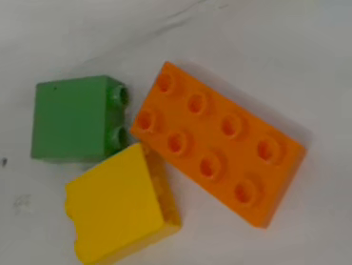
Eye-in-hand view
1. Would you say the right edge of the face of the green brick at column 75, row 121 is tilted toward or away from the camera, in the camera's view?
toward the camera
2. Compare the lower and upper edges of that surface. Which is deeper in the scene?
the upper edge
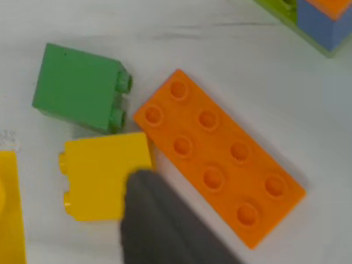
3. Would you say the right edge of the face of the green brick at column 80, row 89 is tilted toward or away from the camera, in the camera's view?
toward the camera
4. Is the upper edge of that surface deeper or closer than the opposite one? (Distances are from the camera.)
deeper
